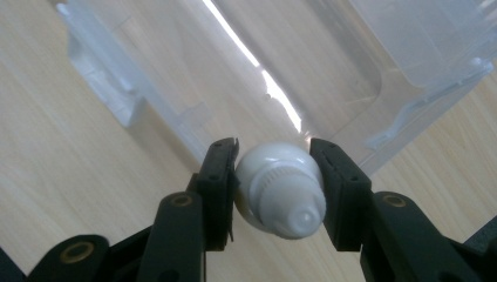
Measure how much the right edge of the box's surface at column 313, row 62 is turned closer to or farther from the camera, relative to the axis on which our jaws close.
4° farther from the camera
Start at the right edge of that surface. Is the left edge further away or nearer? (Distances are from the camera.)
nearer
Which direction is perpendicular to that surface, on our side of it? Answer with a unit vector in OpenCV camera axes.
x=0.08, y=0.03, z=-1.00
